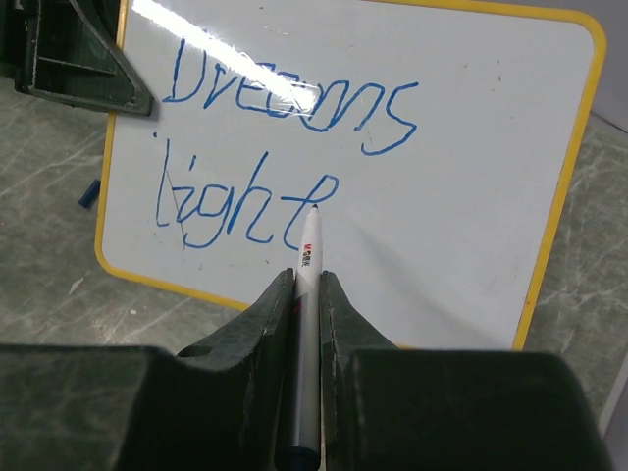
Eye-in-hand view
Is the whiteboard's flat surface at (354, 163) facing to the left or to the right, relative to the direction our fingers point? Left.
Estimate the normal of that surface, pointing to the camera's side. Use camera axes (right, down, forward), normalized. x=-0.24, y=0.12, z=-0.96
